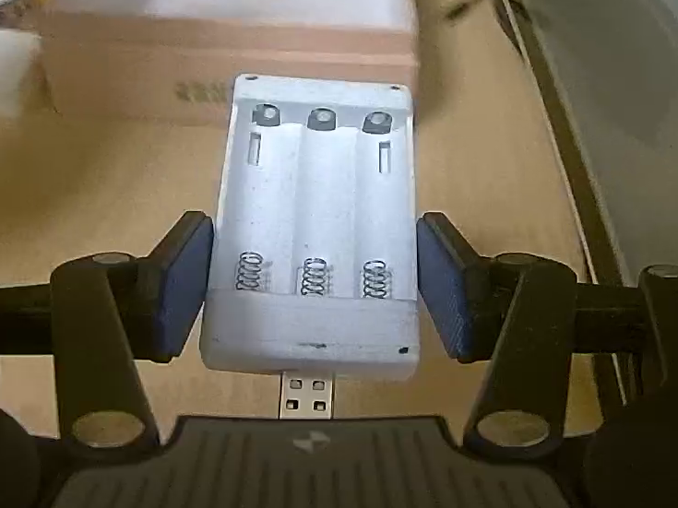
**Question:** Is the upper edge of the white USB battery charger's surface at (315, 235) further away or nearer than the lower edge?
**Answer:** further away

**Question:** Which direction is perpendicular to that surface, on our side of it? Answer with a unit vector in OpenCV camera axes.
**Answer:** x=0.03, y=-0.30, z=-0.95

